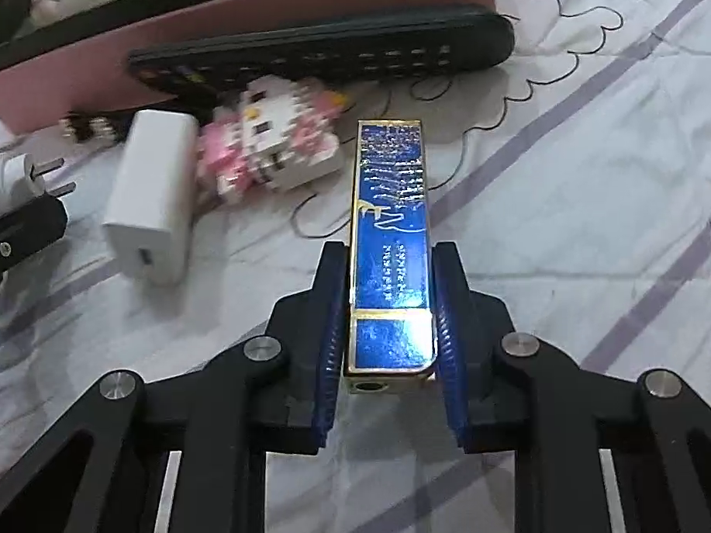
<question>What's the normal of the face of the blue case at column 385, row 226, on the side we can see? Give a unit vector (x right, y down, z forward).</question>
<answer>(-0.02, -0.49, -0.87)</answer>
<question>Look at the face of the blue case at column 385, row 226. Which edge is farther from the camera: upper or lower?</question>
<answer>the upper edge</answer>
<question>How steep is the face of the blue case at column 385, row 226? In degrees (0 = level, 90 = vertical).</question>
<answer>13 degrees</answer>
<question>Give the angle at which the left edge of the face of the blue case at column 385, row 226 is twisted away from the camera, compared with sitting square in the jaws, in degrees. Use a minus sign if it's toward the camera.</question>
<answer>-2</answer>
